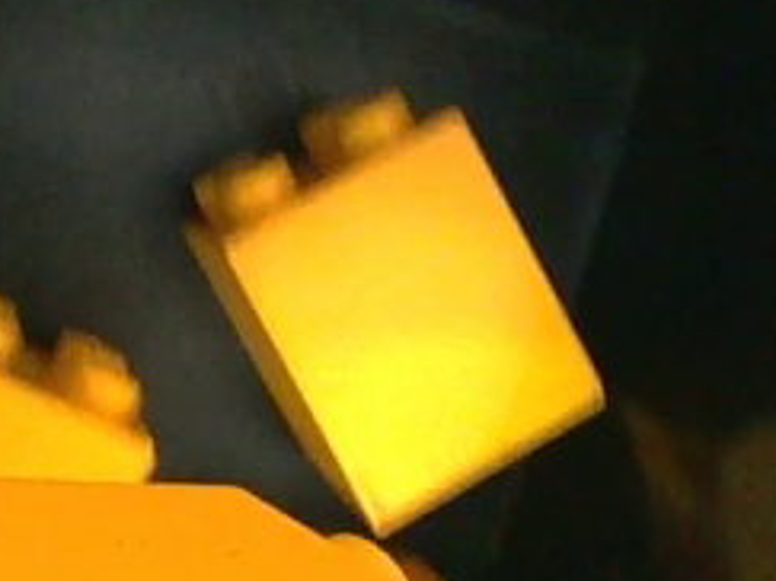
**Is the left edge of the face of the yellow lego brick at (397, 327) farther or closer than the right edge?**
Closer

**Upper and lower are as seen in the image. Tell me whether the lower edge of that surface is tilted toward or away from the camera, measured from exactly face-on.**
Away

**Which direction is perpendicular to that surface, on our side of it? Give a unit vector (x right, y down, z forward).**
(0.28, 0.11, -0.95)

